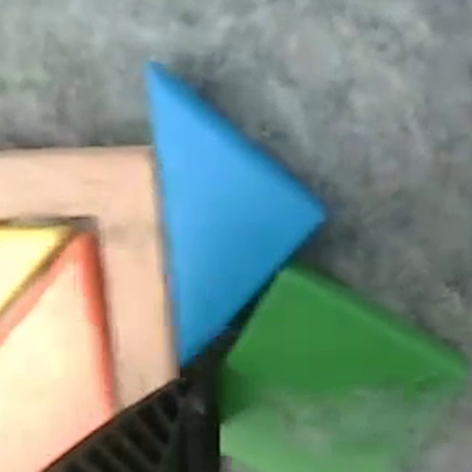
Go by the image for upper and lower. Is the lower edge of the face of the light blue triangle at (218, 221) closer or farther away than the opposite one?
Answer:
farther away
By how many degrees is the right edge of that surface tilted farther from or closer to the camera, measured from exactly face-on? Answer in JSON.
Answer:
{"direction": "closer", "degrees": 5}
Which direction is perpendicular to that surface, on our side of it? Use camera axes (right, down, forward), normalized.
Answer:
[-0.07, 0.23, -0.97]
